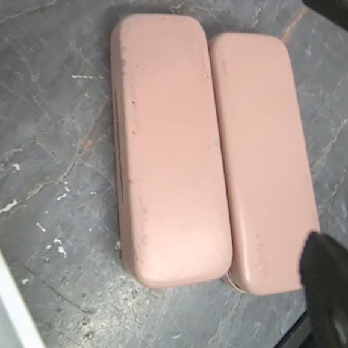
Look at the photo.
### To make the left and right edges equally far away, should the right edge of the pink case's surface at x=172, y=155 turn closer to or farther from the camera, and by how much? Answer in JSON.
{"turn": "closer", "degrees": 24}

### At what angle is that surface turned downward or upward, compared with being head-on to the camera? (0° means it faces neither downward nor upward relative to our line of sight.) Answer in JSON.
{"direction": "up", "degrees": 2}

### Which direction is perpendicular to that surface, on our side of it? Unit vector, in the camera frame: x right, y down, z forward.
(0.41, 0.00, -0.91)

